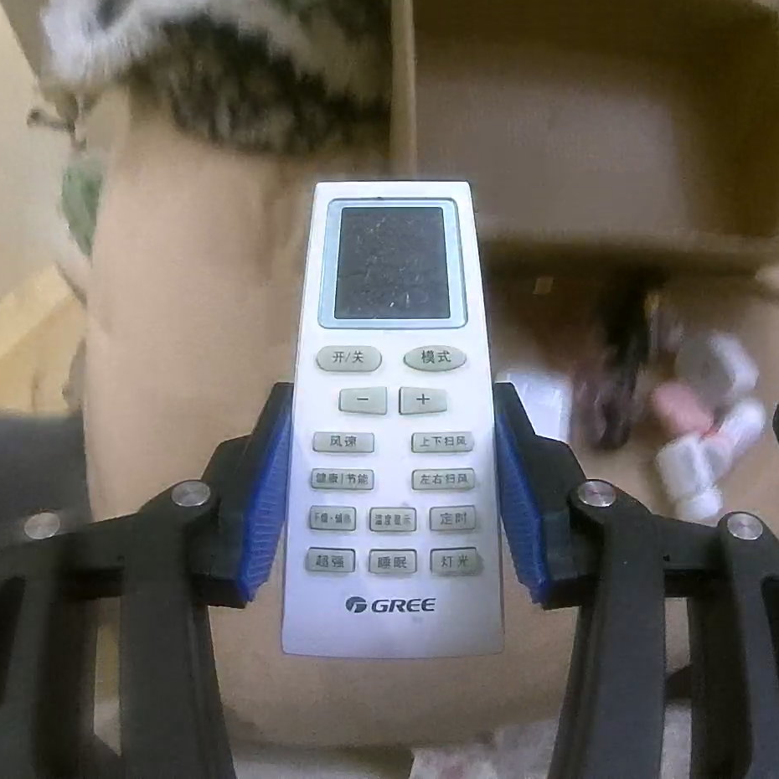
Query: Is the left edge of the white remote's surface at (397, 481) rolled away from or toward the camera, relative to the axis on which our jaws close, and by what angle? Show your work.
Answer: Normal (right, down, forward): (0.03, -0.30, -0.95)
Line between the fingertips: (1.00, 0.00, 0.01)
Result: 1 deg toward.
